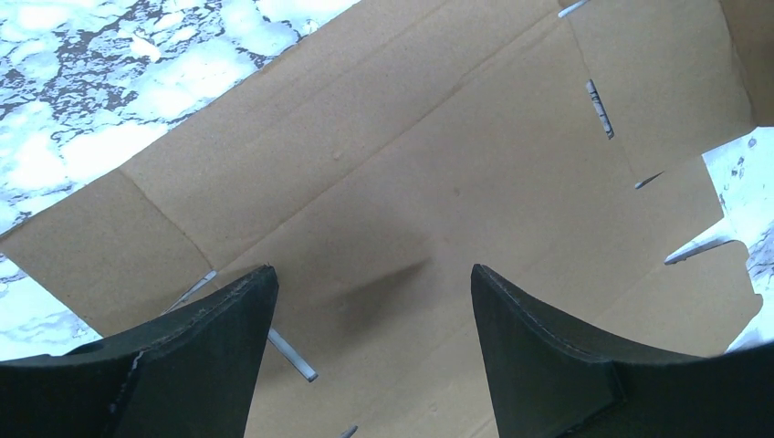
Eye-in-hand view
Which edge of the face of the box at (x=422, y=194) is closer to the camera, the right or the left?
The left edge.
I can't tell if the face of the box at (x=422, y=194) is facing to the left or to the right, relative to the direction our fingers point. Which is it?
To the right.
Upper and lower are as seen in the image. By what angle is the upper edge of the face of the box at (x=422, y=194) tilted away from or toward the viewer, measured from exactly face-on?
Toward the viewer by 7 degrees.
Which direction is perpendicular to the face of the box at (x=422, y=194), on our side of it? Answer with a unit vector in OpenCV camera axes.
[0.29, 0.17, -0.94]
